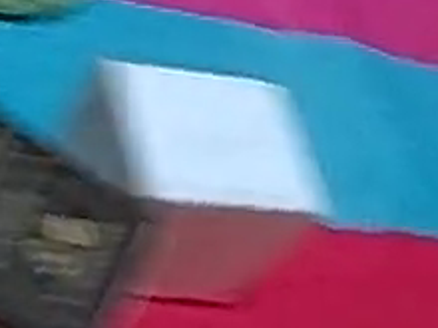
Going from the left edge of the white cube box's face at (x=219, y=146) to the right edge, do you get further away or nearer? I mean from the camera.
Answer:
further away
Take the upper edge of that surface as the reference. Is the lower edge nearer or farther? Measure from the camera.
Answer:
nearer
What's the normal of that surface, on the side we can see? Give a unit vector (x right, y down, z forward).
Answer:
[0.56, -0.48, -0.67]
